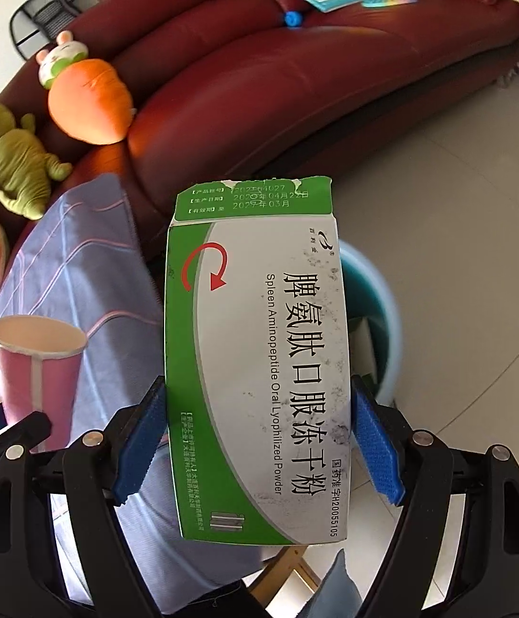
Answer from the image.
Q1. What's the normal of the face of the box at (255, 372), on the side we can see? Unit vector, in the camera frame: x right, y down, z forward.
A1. (-0.07, -0.20, -0.98)

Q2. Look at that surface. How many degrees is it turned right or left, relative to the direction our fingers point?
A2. 5 deg left

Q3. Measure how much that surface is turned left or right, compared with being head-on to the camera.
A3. 5 deg left

